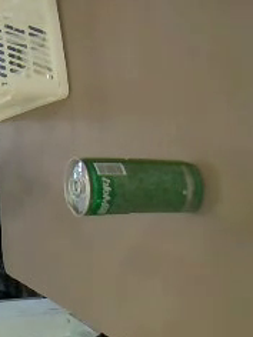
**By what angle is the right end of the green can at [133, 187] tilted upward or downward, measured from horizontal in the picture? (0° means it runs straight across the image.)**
Down by 1 degree

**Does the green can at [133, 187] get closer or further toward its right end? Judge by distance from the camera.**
Further

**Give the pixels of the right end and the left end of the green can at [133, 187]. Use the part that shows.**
[202, 190] and [64, 186]

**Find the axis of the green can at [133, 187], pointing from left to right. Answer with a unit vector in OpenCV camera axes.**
x=0.87, y=0.01, z=0.50

